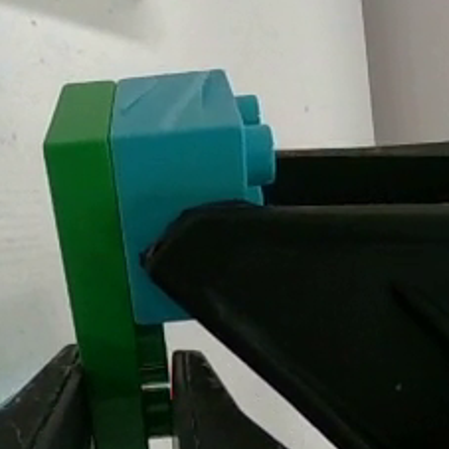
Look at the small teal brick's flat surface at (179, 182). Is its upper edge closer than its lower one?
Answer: Yes
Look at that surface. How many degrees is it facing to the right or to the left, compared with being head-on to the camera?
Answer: Right by 1 degree
